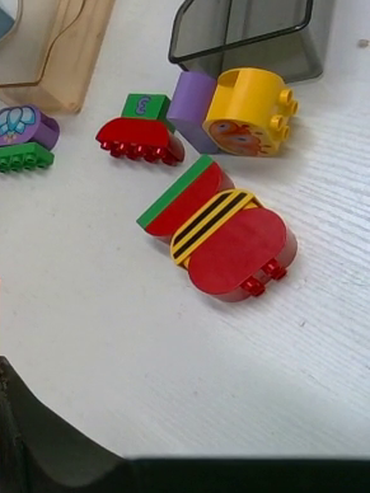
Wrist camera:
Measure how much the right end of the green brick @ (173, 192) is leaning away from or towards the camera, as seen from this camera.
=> towards by 2°
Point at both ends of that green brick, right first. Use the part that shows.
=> (210, 156) and (139, 225)
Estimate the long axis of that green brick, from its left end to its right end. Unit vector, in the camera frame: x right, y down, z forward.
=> [0.72, -0.69, -0.09]
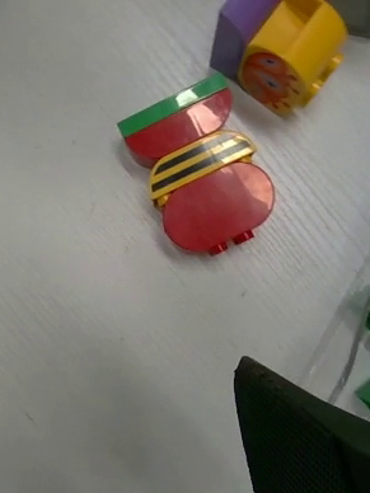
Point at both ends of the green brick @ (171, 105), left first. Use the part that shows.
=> (120, 130) and (225, 78)
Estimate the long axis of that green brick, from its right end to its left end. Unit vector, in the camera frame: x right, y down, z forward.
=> [-0.91, 0.41, -0.04]
